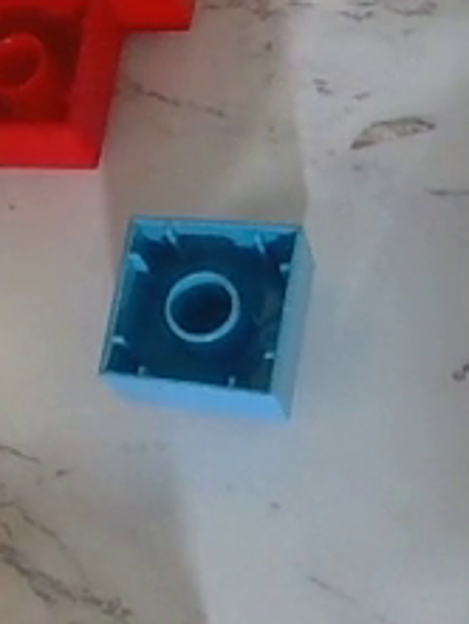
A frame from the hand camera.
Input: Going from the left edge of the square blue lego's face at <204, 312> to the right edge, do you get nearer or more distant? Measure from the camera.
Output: nearer
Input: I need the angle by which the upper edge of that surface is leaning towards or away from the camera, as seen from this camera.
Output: away by 20°
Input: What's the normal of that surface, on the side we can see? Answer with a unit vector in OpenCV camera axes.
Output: (-0.20, -0.34, -0.92)
